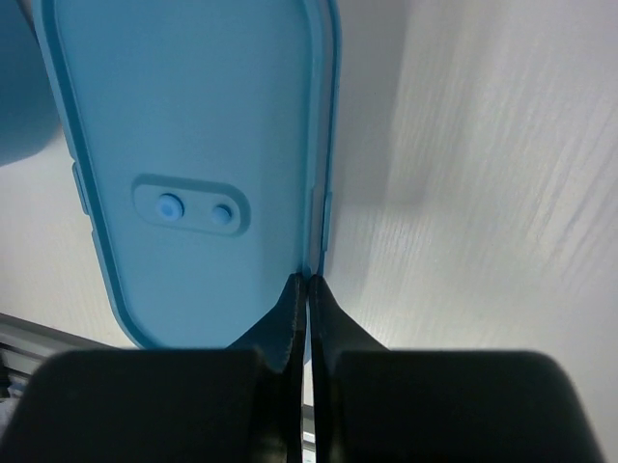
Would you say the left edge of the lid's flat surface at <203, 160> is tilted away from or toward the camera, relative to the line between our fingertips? Away.
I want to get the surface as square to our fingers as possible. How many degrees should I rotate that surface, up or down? Turn it down by 23 deg.
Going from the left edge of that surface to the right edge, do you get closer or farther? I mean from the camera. Closer.
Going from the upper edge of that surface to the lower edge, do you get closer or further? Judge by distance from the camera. Further.
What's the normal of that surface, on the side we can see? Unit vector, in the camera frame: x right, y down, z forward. [-0.23, 0.44, -0.87]
